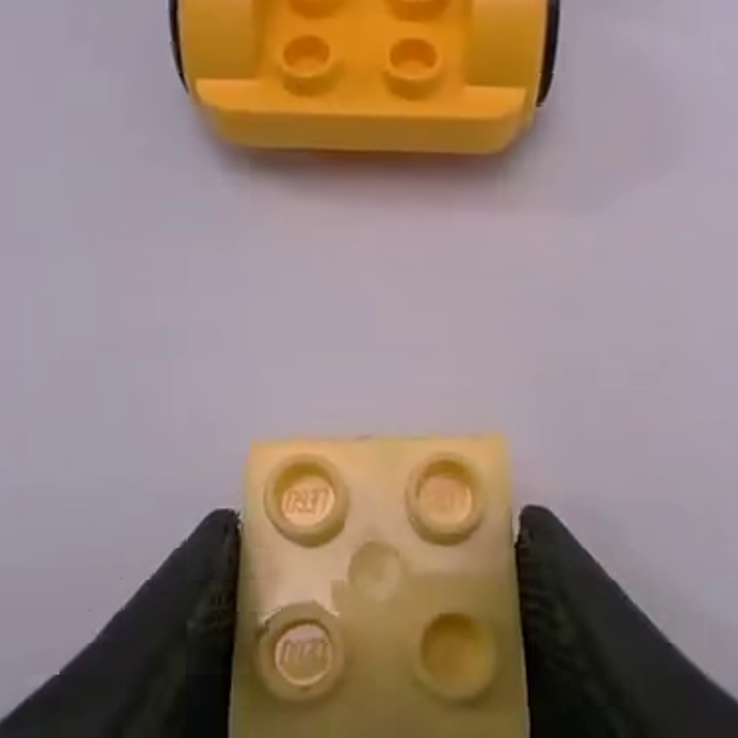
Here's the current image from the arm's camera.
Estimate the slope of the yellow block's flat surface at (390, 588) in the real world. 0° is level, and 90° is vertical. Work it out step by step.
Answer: Normal (right, down, forward): [-0.01, -0.31, -0.95]
Up: [-0.03, -0.34, -0.94]
Result: 2 degrees
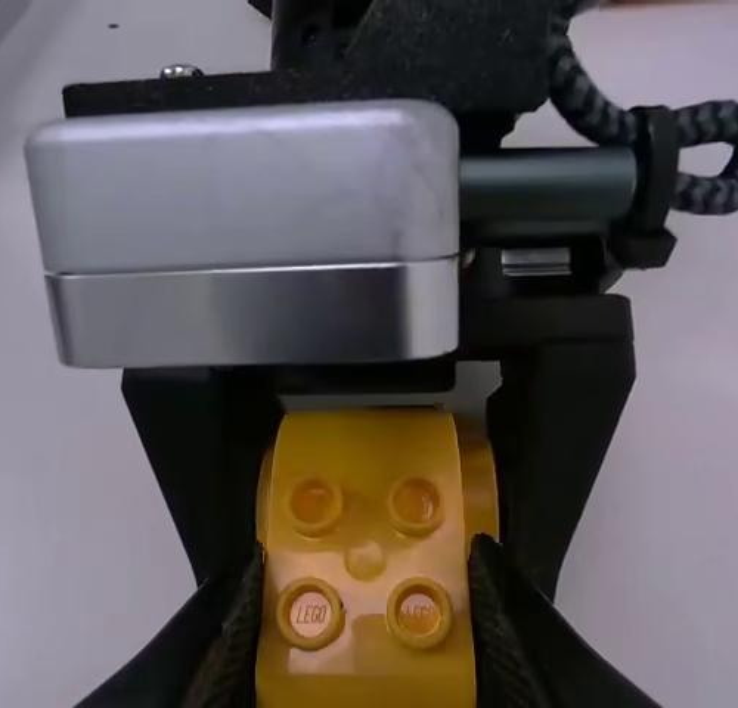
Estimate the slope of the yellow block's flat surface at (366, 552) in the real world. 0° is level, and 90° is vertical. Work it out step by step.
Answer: Normal (right, down, forward): [-0.08, -0.51, -0.86]
Up: [-0.07, -0.58, -0.81]
Result: 5 degrees
